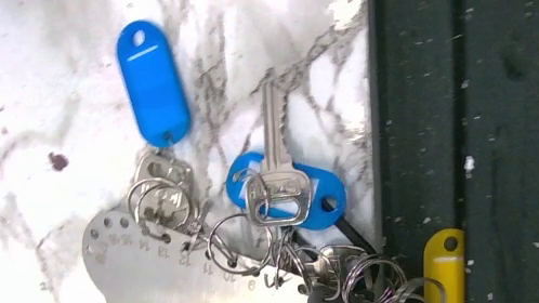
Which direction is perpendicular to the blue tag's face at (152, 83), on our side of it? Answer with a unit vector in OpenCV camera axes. [-0.37, -0.11, -0.92]
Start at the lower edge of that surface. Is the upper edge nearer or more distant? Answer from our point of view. More distant
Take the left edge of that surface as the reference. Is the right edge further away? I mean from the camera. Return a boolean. False
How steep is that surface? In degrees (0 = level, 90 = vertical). 4°
